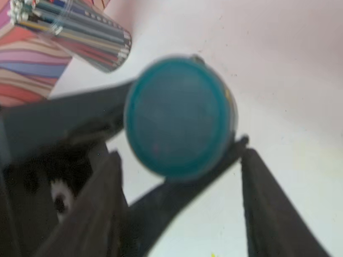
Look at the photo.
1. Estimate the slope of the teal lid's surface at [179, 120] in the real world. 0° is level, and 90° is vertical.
22°
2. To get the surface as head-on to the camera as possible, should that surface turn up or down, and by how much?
Turn it up by 2°
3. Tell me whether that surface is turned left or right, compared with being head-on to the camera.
Left
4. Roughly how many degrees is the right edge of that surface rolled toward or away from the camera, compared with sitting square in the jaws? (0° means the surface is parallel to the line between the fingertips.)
Toward by 15°
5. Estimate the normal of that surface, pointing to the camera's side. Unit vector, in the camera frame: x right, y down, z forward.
(-0.31, 0.06, -0.95)
